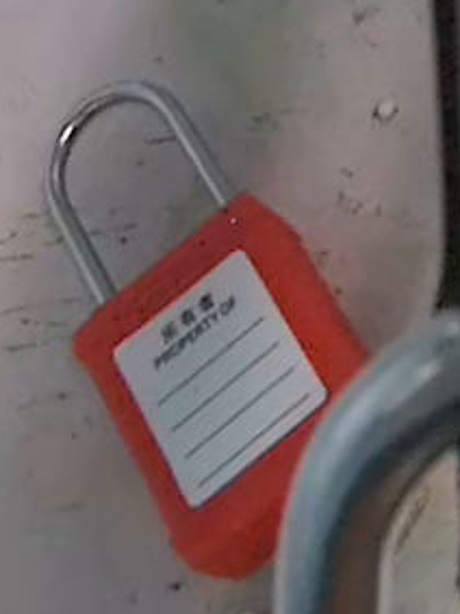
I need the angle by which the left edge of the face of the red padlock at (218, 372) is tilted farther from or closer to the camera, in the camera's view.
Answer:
Farther by 26°
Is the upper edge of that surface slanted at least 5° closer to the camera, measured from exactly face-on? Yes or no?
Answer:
No
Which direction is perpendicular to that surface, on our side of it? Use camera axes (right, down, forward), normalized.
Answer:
x=-0.43, y=-0.26, z=-0.87
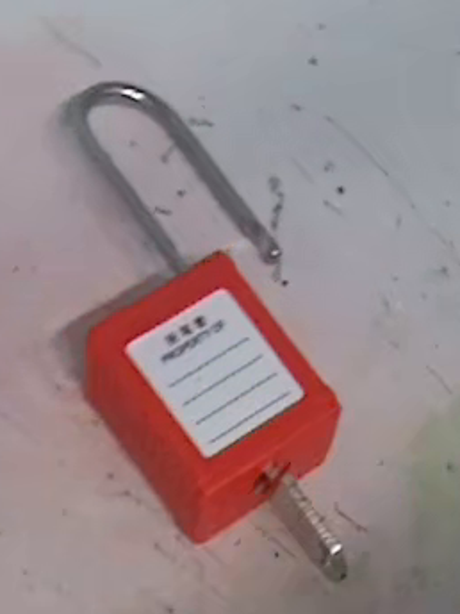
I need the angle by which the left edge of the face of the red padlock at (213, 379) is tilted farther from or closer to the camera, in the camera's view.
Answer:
Closer by 8°
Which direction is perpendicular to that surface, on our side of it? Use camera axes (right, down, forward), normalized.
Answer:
x=0.12, y=-0.61, z=-0.78
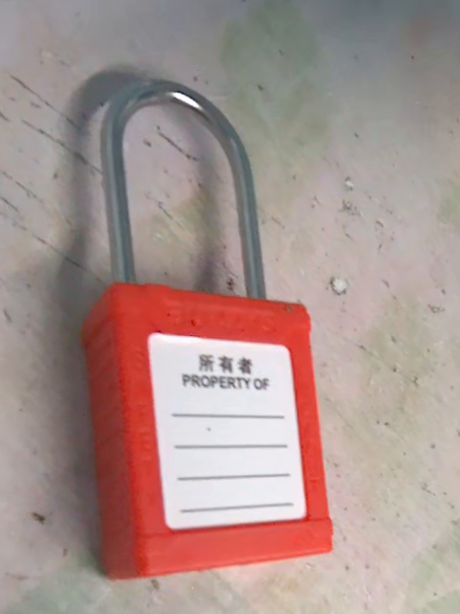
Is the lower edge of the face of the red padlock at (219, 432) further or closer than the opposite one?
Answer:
Closer
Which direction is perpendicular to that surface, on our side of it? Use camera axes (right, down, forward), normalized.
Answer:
x=0.44, y=-0.33, z=-0.84
